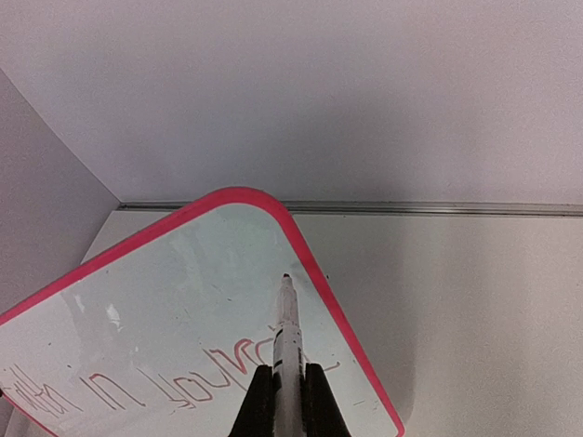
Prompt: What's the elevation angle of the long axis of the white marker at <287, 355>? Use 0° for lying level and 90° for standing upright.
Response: 31°

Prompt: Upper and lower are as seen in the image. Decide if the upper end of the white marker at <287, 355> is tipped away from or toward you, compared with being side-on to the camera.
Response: Away

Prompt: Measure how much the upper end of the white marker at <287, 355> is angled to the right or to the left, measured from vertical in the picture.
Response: Right by 1°

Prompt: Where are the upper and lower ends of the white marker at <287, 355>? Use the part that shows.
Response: <288, 274> and <286, 436>

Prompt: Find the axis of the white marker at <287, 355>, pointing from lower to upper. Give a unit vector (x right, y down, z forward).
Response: [0.00, -0.28, 0.96]

